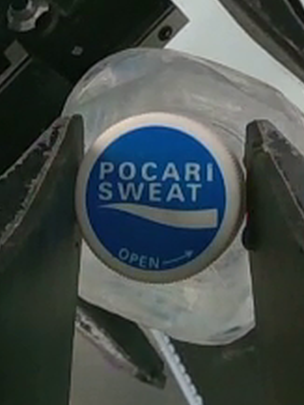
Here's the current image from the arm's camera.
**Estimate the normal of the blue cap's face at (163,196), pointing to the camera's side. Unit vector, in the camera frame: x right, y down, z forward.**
(-0.13, -0.14, -0.98)

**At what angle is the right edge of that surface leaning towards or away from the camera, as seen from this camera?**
towards by 7 degrees

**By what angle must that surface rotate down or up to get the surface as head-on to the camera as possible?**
turn it down by 9 degrees

